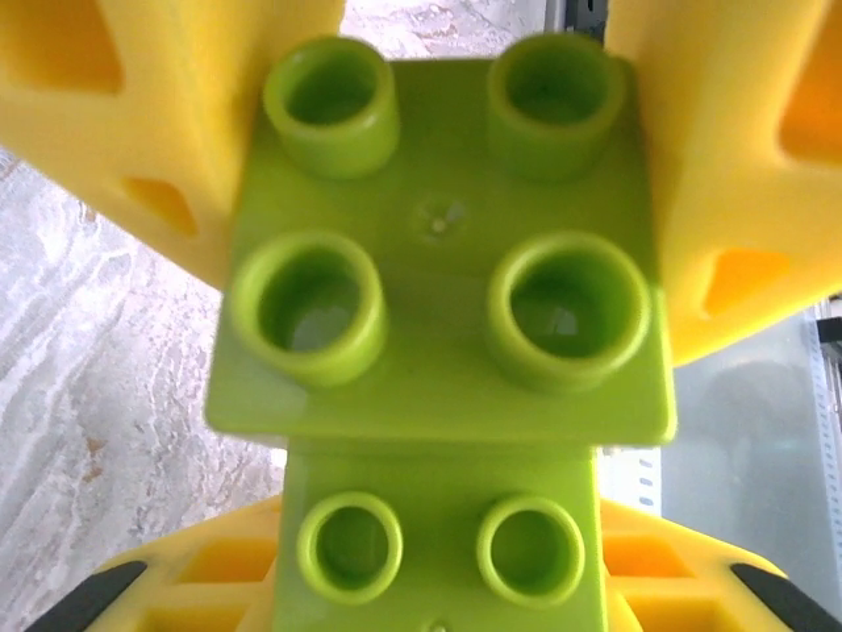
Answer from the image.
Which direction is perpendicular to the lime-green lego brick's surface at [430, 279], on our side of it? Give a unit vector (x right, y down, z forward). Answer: [-0.07, -0.18, -0.98]
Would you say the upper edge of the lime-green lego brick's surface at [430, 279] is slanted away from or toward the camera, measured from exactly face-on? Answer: Away from the camera
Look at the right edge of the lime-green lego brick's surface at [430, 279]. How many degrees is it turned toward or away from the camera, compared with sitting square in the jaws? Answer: Toward the camera by 3°
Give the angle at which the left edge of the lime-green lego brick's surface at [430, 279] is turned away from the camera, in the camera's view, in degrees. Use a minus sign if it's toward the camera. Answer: 3
